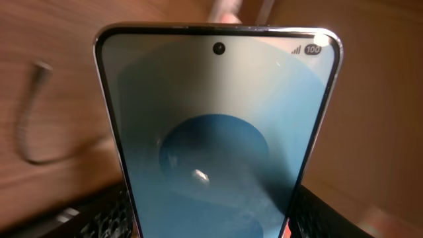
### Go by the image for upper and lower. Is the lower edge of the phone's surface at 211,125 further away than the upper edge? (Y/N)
Y

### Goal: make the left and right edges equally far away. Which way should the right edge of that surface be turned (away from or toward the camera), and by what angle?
0 degrees

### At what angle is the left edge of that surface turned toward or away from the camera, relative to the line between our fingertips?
0 degrees

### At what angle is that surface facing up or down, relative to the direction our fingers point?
Up by 2 degrees

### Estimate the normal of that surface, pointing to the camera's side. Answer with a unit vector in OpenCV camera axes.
(0.00, 0.40, -0.92)

